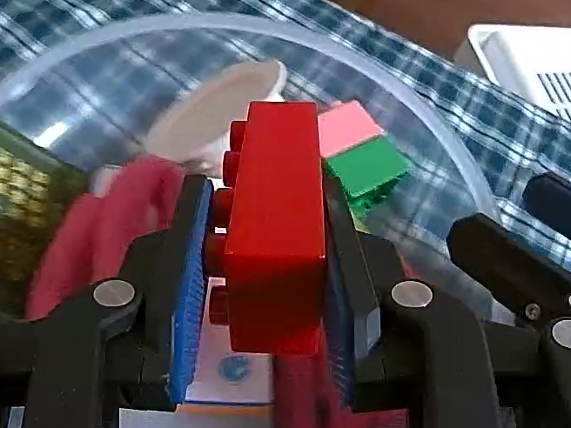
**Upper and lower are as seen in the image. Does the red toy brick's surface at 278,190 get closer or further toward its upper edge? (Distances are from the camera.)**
Further

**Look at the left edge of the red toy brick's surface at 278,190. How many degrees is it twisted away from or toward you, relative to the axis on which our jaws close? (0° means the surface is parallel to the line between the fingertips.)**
Away by 2°

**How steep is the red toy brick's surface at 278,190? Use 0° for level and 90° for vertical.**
25°

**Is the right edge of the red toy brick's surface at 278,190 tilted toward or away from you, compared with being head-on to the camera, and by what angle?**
0°

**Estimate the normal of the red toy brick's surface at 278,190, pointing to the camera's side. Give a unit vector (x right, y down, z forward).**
(0.00, -0.76, -0.65)

